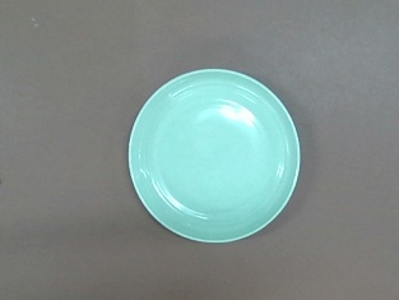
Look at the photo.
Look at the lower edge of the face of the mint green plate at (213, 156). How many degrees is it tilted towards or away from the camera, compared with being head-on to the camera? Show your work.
Normal (right, down, forward): (-0.11, 0.04, -0.99)
Result: Away from the camera by 3 degrees.
